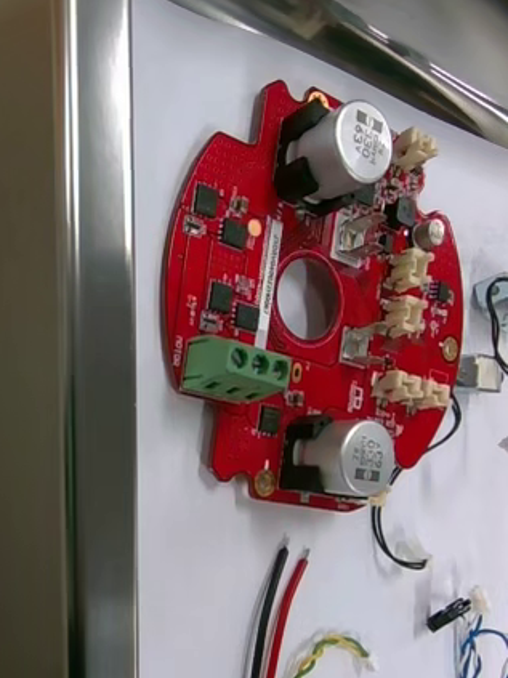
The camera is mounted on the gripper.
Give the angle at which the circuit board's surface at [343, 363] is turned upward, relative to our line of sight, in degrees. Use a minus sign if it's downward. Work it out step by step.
Normal (right, down, forward): x=0.63, y=-0.09, z=-0.77
Result: 4

